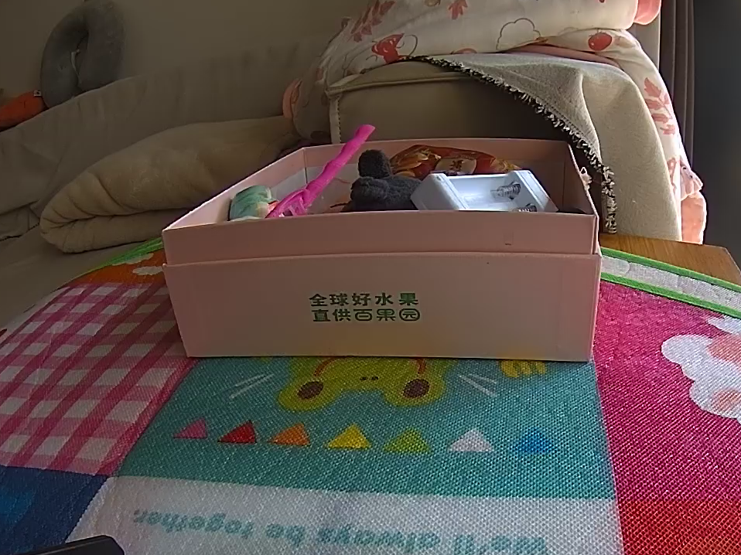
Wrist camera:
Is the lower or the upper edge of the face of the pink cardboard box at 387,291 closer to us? the upper edge
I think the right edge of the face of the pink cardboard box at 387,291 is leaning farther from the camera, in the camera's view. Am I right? no
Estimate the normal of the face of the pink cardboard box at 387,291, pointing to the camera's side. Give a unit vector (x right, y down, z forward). [-0.24, 0.35, -0.91]
